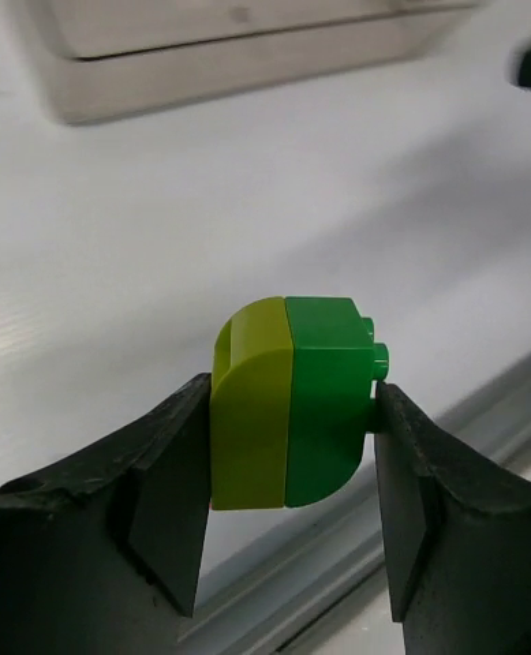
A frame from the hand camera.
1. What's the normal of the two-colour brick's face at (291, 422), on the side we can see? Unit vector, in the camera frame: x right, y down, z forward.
[0.09, 0.39, -0.92]
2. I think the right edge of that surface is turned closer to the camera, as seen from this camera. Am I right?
nope
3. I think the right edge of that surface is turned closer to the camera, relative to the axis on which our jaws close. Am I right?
nope
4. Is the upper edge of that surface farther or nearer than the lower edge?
nearer
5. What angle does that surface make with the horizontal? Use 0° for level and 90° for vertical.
31 degrees
